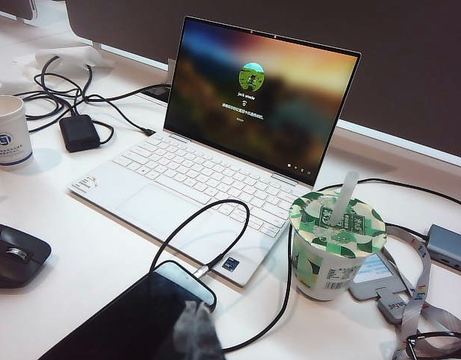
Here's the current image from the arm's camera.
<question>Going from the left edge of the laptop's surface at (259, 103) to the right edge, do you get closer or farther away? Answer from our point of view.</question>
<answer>closer</answer>
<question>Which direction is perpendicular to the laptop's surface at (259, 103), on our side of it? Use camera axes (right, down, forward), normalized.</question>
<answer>x=-0.48, y=0.18, z=-0.86</answer>
